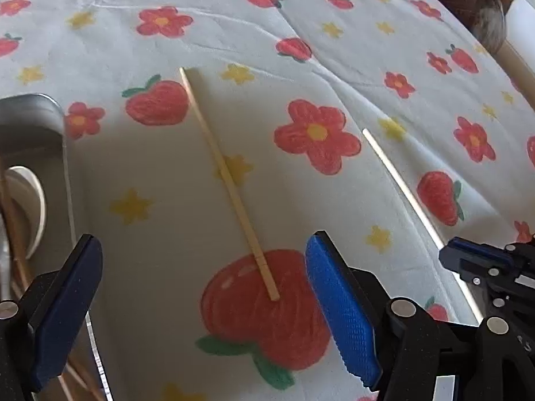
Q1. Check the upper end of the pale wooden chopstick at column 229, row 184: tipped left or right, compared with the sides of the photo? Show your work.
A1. Ends: upper column 179, row 68; lower column 277, row 300
Result: left

